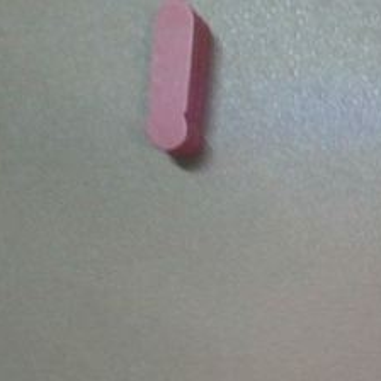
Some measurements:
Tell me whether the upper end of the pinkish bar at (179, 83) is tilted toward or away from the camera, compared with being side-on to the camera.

Away

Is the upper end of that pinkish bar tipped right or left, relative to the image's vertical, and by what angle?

5 degrees right

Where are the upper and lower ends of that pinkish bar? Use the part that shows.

(185, 1) and (173, 158)

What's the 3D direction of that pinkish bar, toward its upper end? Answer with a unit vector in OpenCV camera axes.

[0.13, -0.99, 0.09]

